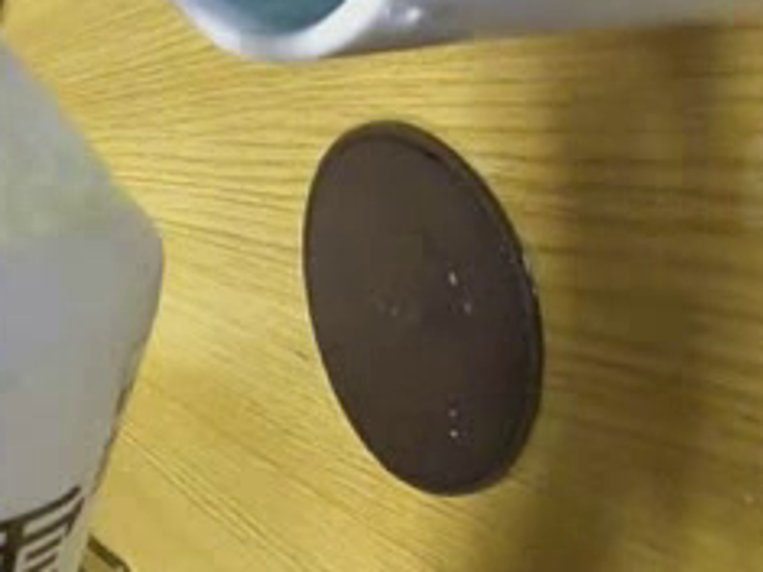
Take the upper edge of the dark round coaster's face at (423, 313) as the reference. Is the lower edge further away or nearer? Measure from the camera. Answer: further away
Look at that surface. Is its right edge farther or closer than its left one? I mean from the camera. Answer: closer
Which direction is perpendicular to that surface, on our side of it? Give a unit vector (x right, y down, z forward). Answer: (-0.81, 0.21, -0.54)
